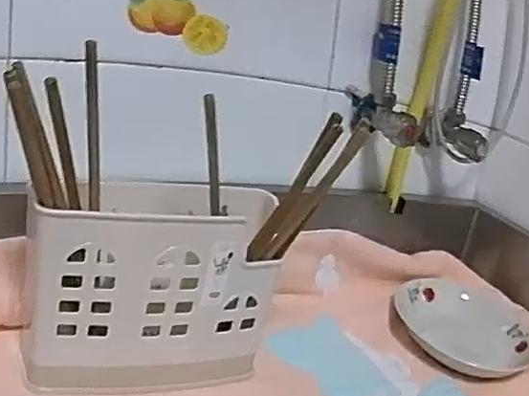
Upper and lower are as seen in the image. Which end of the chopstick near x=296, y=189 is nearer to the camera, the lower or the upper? The upper end
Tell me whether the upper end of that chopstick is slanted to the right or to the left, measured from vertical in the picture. To the right
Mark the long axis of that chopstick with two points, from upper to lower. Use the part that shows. x=340, y=114 and x=250, y=263
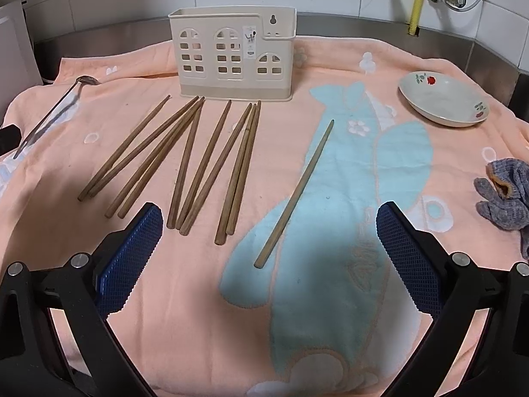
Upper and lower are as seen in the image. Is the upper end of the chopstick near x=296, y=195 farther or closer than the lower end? Farther
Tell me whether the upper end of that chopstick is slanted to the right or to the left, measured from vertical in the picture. To the right
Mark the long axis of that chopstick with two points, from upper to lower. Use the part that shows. x=333, y=120 and x=256, y=268
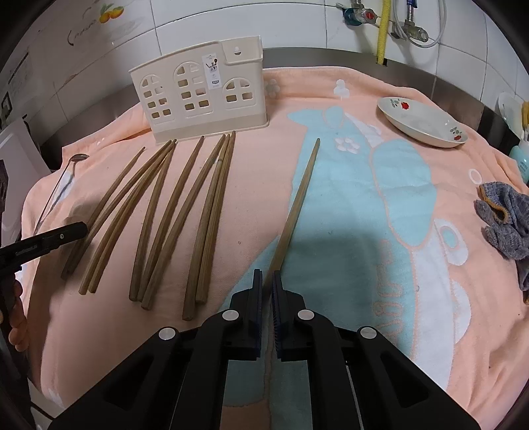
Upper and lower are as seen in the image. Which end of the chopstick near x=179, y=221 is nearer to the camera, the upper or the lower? The lower end
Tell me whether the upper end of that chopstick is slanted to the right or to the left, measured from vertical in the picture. To the right
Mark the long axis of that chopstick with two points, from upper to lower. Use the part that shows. x=224, y=138 and x=146, y=309
